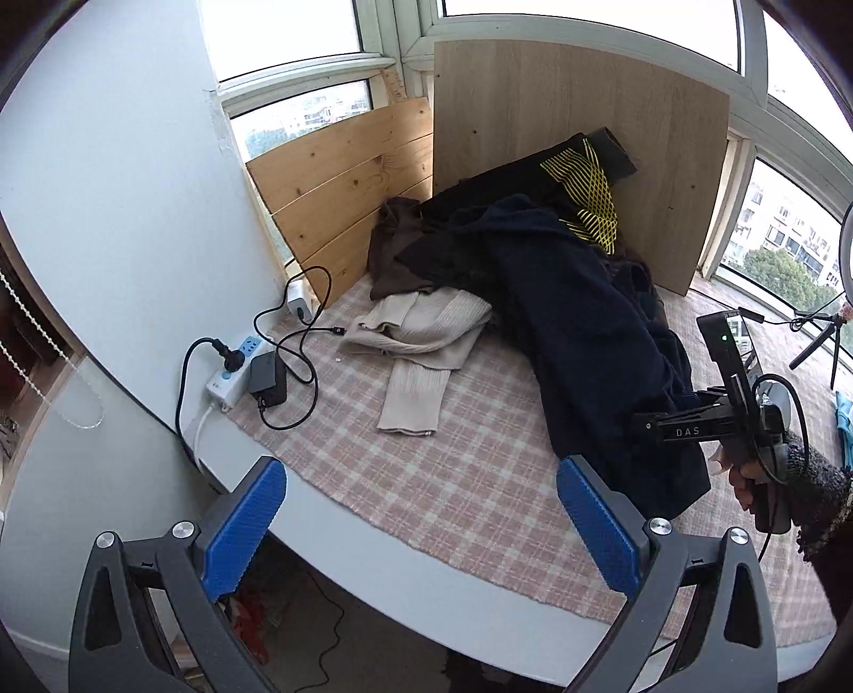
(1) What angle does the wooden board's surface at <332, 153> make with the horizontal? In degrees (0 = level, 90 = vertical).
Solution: 77°
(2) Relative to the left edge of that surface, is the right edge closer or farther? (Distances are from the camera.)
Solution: farther
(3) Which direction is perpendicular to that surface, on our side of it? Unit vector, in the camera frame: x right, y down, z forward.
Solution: [0.79, 0.21, -0.58]
